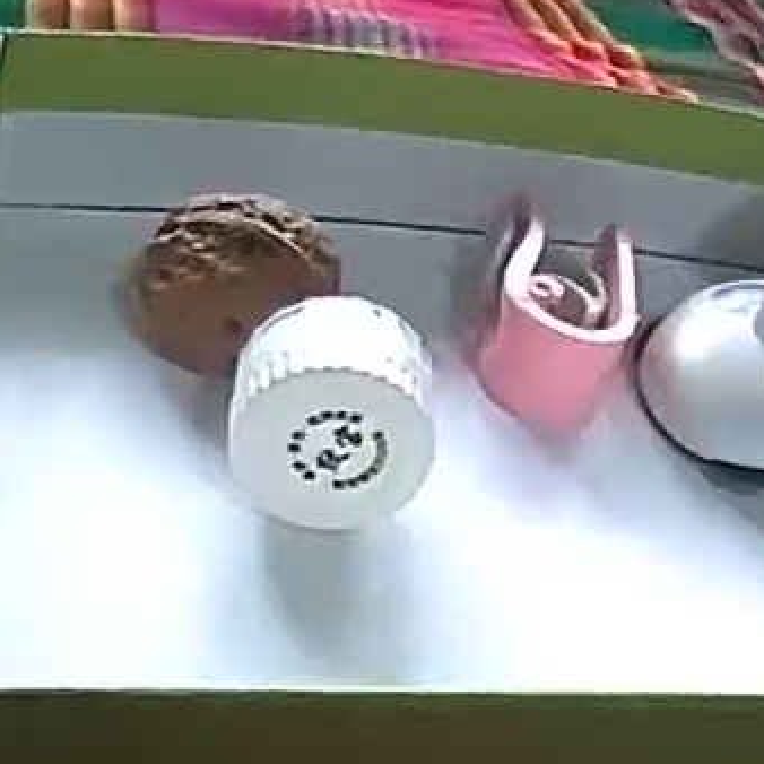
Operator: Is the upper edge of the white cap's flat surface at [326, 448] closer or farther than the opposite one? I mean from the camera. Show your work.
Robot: Normal (right, down, forward): (0.01, 0.50, -0.86)
Result: Closer
